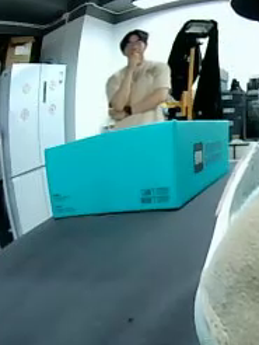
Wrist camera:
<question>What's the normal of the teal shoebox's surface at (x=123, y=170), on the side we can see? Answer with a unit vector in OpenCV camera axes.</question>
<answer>x=-0.52, y=0.18, z=-0.84</answer>
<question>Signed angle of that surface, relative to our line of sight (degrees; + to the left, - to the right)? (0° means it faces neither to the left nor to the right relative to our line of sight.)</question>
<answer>33</answer>
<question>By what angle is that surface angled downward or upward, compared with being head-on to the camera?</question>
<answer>12° down.</answer>
